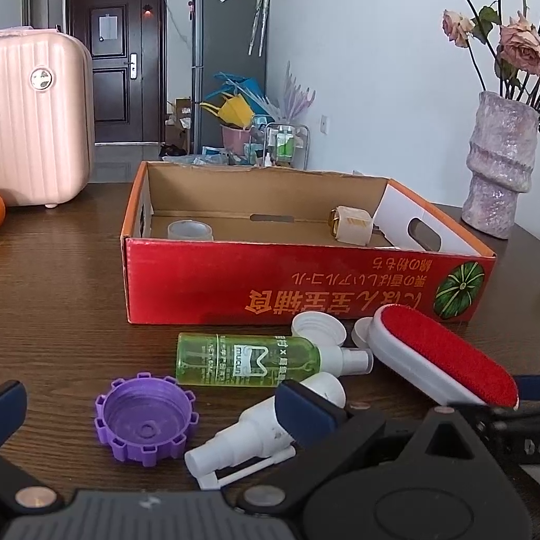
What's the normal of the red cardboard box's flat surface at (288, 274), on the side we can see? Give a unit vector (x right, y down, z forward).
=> (0.22, 0.53, -0.82)
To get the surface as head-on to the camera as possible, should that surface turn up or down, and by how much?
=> Turn it 34° up
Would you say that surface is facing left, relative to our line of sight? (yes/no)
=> No
